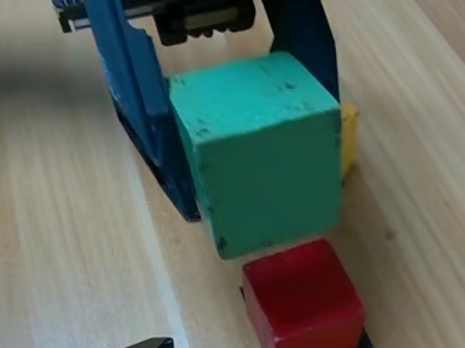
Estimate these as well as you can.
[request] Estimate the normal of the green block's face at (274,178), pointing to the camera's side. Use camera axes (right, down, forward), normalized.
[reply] [0.28, 0.47, -0.84]
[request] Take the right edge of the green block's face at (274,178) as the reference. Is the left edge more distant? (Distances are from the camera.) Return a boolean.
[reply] False
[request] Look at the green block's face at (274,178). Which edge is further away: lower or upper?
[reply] Lower
